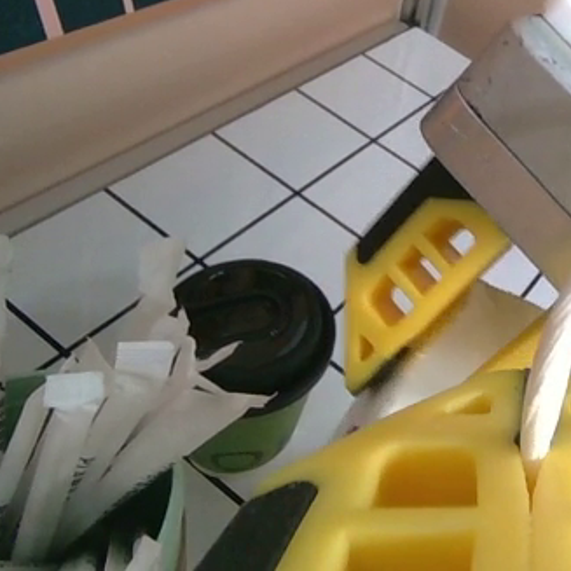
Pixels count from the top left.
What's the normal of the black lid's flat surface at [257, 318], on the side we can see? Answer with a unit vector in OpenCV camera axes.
[0.12, -0.56, -0.82]
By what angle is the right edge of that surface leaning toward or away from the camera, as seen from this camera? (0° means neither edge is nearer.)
6° away from the camera.
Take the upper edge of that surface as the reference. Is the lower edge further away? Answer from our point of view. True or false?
False.
